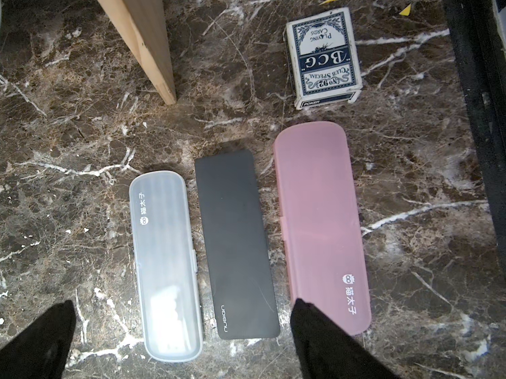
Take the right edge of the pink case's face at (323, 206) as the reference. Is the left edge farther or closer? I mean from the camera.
closer
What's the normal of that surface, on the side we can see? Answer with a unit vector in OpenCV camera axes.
[0.10, -0.02, -0.99]
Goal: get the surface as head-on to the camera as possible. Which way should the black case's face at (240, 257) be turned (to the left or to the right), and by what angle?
turn it to the left by 3°
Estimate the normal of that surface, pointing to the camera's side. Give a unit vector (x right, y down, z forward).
[0.11, -0.05, -0.99]
